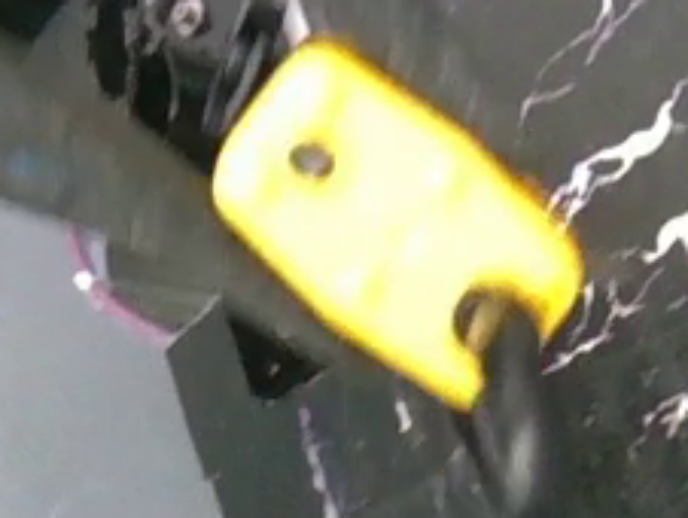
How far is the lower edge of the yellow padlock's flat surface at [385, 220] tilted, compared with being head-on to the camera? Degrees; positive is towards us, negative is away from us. -2
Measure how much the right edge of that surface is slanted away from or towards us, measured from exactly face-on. 3° towards.
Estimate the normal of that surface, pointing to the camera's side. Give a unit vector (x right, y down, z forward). (-0.08, 0.06, -0.99)
